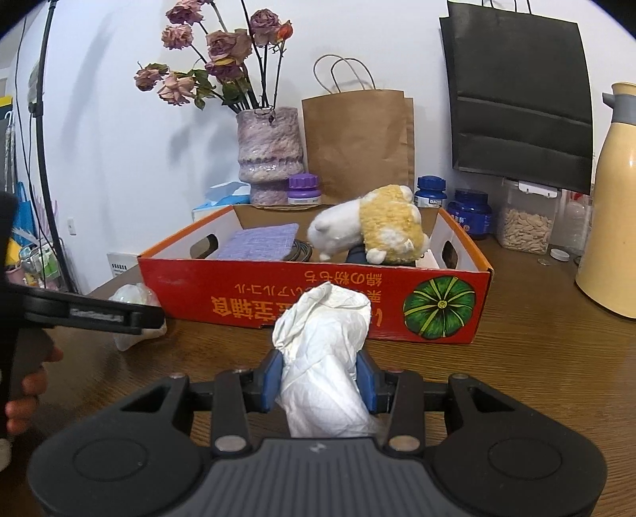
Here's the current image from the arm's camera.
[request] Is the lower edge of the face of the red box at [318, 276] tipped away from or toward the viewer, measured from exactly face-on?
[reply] away from the viewer
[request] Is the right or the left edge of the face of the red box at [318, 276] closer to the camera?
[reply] the right edge
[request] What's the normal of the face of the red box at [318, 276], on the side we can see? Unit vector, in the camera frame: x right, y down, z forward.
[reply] (-0.20, 0.41, -0.89)
